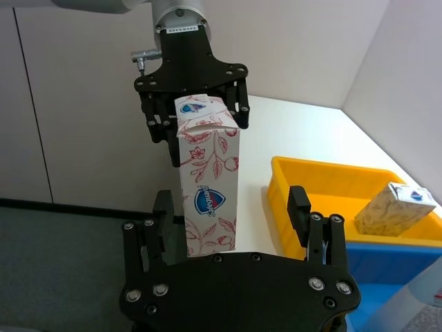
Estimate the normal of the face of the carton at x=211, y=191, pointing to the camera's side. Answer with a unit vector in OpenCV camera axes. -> x=0.18, y=0.47, z=-0.87
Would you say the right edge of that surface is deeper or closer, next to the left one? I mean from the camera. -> deeper
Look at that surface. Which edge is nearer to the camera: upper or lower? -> upper
